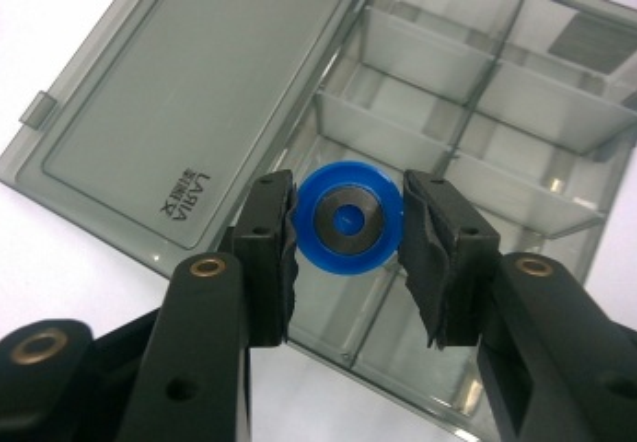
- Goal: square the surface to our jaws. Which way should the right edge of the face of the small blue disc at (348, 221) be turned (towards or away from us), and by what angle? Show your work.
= Normal (right, down, forward): [-0.02, 0.09, -1.00]
Line between the fingertips: [1.00, 0.00, -0.01]
Result: 0 degrees.
